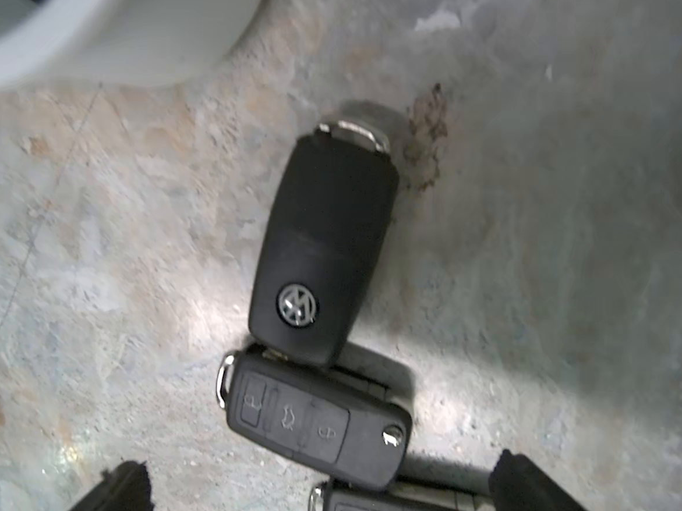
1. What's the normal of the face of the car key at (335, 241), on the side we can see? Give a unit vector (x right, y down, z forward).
(-0.15, 0.12, -0.98)
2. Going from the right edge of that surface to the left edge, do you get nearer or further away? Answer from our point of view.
further away
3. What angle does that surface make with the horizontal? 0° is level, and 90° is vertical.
1°
